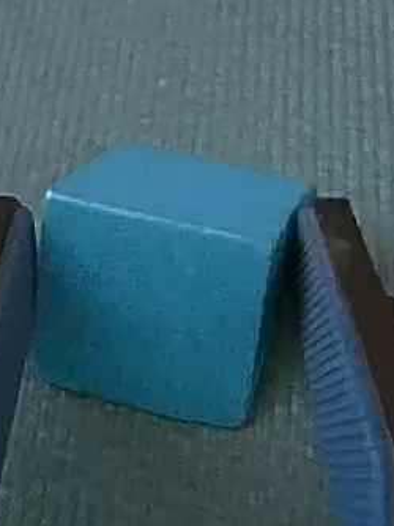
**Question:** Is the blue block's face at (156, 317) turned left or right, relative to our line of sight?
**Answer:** left

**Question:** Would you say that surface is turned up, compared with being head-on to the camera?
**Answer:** no

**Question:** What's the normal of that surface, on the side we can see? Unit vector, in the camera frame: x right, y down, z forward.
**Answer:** x=-0.27, y=0.37, z=-0.89

